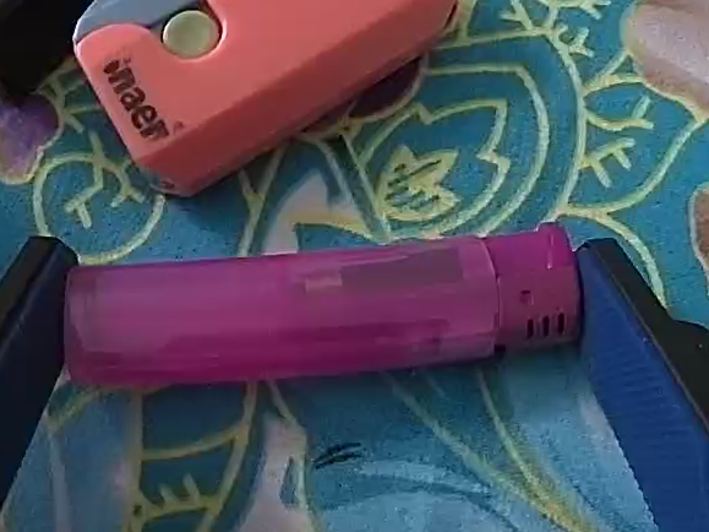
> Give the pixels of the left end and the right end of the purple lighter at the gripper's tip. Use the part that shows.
(x=63, y=333) and (x=577, y=275)
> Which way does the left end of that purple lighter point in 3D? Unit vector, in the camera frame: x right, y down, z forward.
(-0.99, 0.12, -0.05)
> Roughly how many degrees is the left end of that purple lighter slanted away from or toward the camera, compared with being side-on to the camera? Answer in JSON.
{"direction": "none", "degrees": 0}
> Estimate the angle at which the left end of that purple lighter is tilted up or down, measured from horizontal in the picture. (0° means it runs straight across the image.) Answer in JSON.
{"direction": "down", "degrees": 6}
